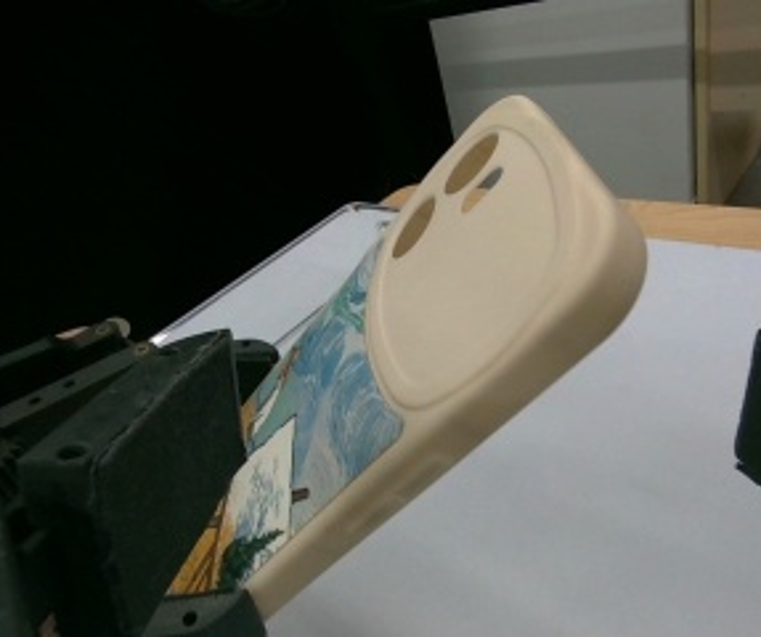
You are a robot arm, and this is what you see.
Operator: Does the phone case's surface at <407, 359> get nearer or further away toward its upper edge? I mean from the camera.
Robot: Further away.
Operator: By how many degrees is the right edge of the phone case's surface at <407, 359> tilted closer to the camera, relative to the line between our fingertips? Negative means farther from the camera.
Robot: 49
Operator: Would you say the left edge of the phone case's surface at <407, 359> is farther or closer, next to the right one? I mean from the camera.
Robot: Farther.
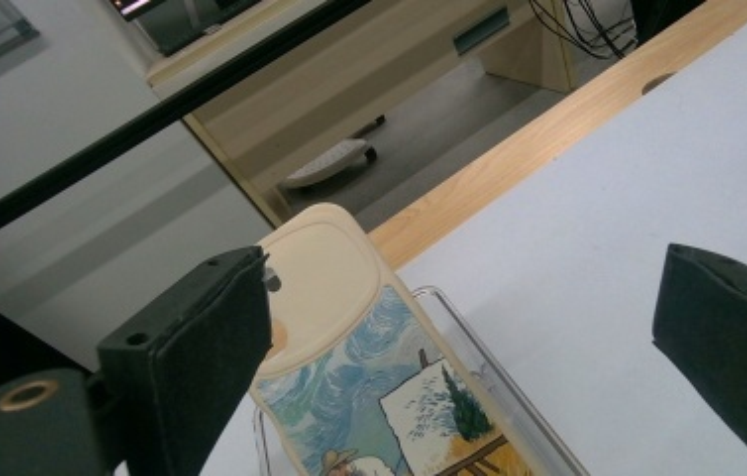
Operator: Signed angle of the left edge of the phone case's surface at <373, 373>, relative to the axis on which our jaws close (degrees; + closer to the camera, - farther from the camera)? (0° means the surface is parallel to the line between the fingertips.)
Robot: -2
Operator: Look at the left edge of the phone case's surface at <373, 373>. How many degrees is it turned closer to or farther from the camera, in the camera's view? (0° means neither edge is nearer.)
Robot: 8° farther.
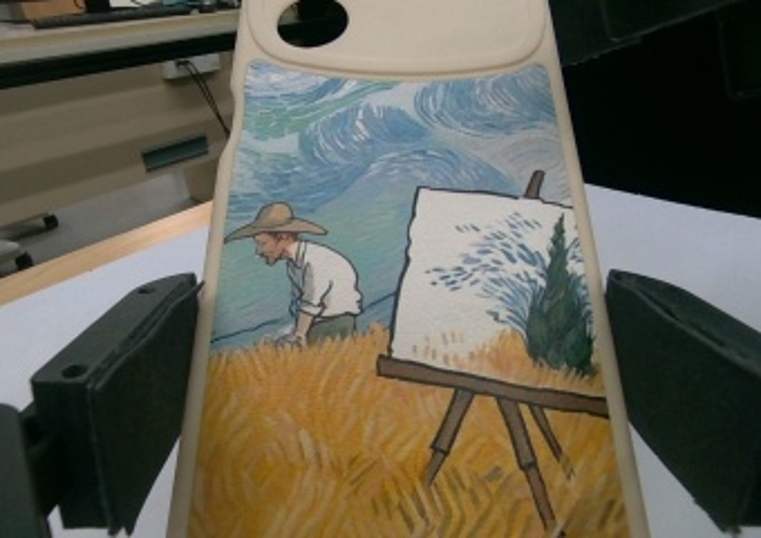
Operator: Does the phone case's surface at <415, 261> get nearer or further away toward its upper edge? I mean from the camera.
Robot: Further away.
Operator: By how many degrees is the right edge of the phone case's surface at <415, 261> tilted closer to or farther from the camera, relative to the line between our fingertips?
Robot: 1° closer.
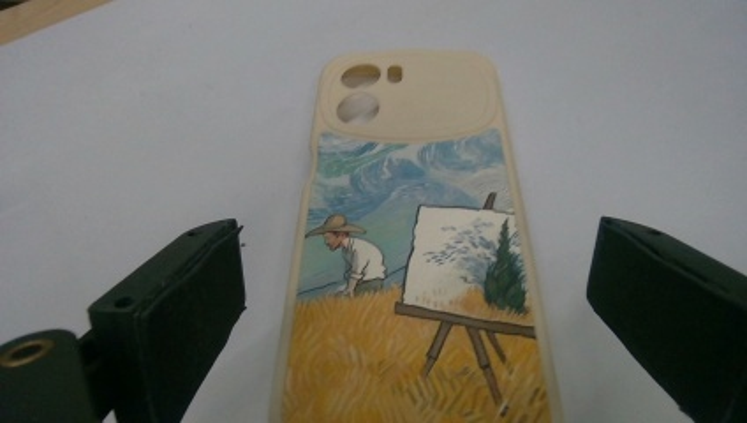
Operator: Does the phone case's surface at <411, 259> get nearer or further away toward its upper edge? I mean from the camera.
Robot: Further away.
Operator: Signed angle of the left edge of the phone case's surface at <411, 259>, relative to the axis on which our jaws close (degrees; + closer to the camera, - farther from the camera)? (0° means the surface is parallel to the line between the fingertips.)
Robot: -3
